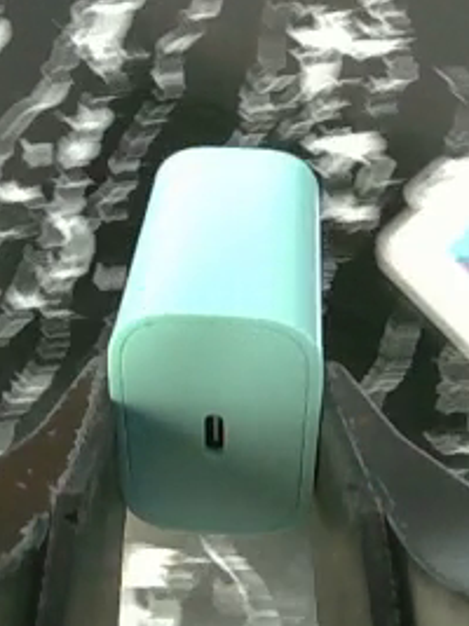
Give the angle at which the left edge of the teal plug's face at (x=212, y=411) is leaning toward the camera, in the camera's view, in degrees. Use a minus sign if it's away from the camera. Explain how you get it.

Normal (right, down, forward): (-0.07, 0.54, -0.84)
Result: -7

